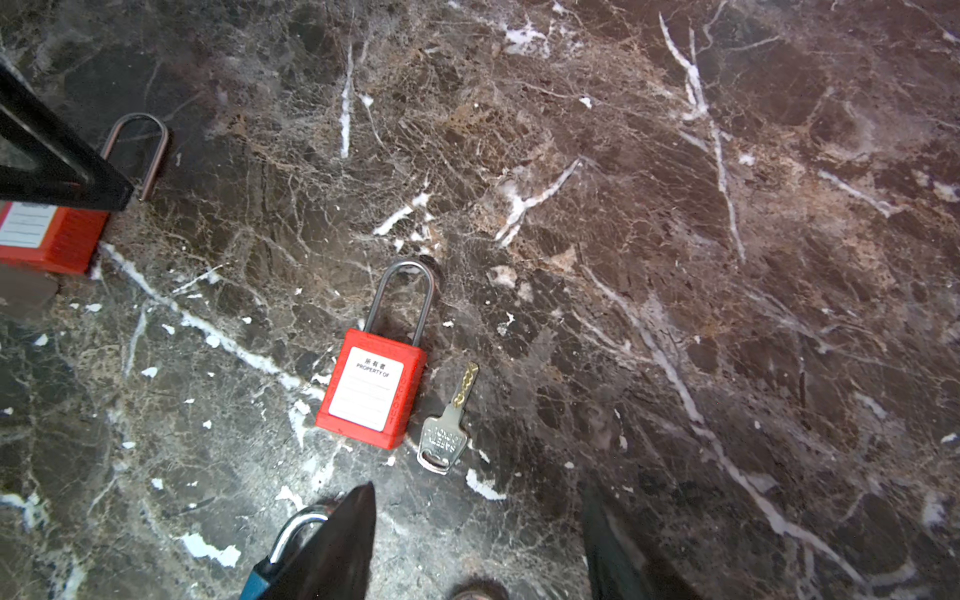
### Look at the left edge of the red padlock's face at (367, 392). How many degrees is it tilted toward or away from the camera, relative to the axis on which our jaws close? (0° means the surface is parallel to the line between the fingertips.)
Away from the camera by 3°

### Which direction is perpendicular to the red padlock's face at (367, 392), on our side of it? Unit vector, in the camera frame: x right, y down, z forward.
[-0.03, -0.27, -0.96]

